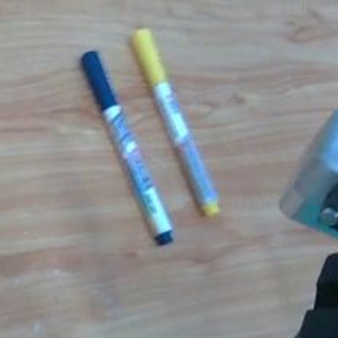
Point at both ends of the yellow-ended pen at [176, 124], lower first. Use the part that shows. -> [213, 214] and [137, 30]
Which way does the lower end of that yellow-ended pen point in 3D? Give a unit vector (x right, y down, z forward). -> [0.40, 0.89, -0.21]
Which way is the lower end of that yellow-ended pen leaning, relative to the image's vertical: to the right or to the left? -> right
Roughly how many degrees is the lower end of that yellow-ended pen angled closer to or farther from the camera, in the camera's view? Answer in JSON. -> {"direction": "closer", "degrees": 15}
